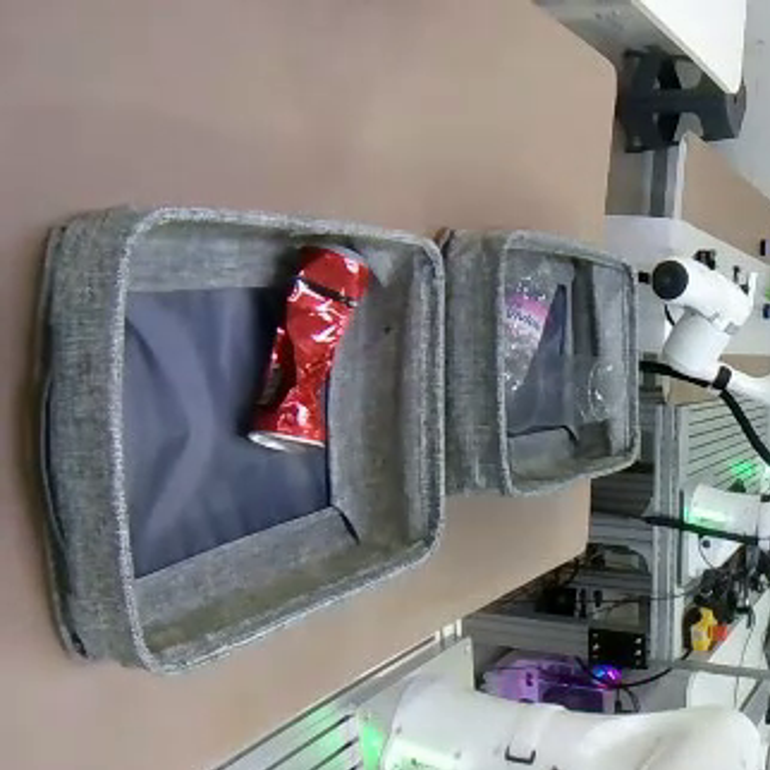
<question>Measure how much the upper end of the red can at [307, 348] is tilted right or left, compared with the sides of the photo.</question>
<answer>right by 15 degrees</answer>
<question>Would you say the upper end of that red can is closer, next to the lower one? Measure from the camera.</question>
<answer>no</answer>
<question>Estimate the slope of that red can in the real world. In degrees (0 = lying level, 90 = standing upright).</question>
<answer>4 degrees</answer>
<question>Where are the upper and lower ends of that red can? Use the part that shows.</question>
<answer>[337, 246] and [281, 450]</answer>
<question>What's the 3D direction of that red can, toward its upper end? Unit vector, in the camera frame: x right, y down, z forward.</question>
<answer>(0.23, -0.96, 0.16)</answer>
